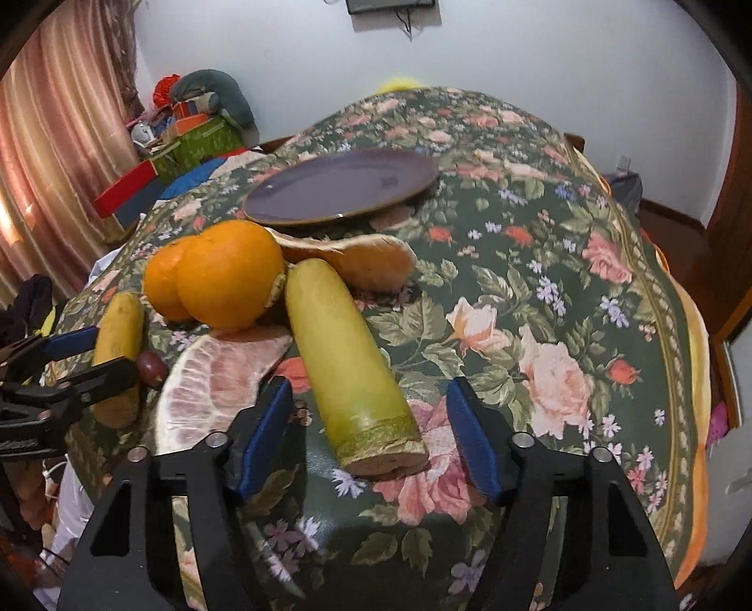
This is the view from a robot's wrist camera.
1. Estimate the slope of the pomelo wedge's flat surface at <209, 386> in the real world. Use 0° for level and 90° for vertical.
25°
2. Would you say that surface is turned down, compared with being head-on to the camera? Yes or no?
no
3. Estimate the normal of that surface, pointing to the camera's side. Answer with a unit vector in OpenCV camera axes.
x=0.33, y=-0.73, z=-0.60
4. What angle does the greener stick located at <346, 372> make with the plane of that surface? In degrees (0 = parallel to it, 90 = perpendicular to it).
3°
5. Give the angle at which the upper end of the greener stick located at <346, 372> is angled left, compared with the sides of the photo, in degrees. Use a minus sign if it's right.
22
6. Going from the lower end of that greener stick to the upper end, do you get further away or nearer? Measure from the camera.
further away
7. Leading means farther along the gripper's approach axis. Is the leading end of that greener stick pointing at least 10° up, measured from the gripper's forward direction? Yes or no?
yes
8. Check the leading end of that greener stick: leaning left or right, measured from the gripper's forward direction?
left
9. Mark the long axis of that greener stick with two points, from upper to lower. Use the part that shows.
<303, 260> and <394, 481>
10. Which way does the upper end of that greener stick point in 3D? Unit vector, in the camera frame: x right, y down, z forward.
x=-0.38, y=-0.65, z=0.66
